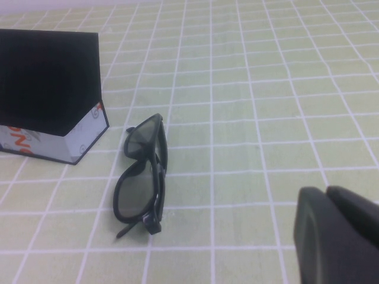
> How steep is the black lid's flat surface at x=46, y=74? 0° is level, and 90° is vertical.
52 degrees
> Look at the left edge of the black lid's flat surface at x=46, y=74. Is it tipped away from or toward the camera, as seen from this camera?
away
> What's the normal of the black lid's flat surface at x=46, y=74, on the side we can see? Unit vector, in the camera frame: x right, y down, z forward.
[-0.23, 0.04, -0.97]
